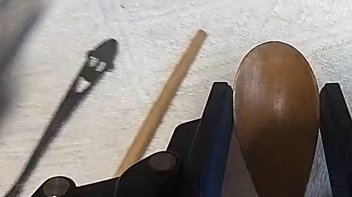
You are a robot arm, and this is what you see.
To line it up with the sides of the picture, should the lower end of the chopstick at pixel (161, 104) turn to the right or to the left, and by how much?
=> turn it 29° right
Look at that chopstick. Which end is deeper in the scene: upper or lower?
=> upper
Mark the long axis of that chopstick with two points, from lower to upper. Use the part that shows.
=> (121, 178) and (203, 31)
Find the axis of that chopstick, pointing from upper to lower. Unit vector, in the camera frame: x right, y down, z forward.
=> x=-0.49, y=0.86, z=-0.17
